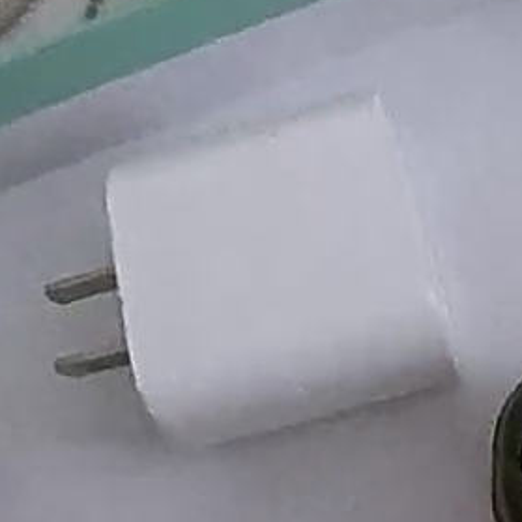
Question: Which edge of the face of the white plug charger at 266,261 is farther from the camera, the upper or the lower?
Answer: upper

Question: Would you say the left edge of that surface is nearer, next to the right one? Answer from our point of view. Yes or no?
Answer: no

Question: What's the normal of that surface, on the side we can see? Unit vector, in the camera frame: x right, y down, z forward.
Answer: x=-0.23, y=-0.29, z=-0.93

